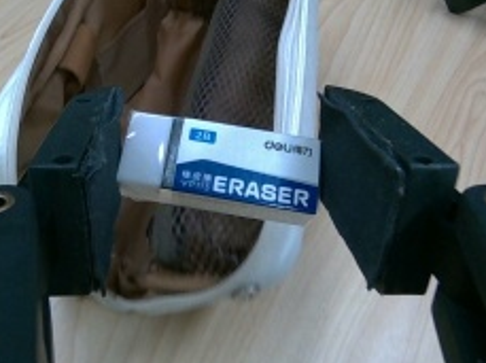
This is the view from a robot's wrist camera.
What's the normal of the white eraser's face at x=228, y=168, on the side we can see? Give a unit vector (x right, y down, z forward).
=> (0.14, -0.29, -0.95)
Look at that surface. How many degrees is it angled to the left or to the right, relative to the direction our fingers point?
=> 2° right
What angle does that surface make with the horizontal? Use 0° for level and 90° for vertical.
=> 15°
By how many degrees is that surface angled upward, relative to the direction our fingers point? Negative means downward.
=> 40
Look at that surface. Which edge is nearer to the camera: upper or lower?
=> Lower
